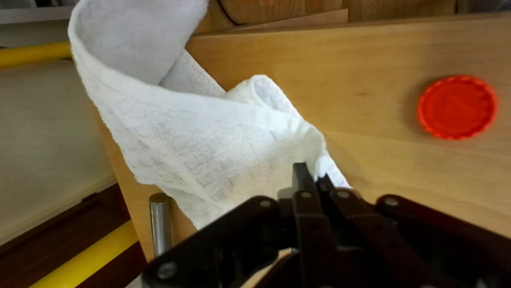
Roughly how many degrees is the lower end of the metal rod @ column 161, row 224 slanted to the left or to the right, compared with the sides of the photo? 2° right
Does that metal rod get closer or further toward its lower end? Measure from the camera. further
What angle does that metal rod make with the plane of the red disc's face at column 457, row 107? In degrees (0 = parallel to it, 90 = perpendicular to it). 5°
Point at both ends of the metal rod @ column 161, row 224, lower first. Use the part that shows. column 162, row 256 and column 160, row 192
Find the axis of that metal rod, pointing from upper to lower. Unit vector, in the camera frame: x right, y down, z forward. x=-0.11, y=0.90, z=0.41
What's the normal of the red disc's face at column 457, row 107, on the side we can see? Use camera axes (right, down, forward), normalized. x=-0.54, y=0.37, z=-0.76
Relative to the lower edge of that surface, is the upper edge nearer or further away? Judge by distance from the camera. nearer
